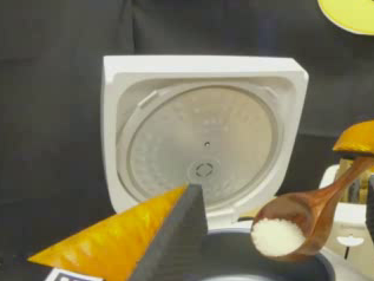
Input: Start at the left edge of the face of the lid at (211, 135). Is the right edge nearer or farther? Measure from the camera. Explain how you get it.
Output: Normal (right, down, forward): [0.35, 0.55, -0.76]
Result: farther
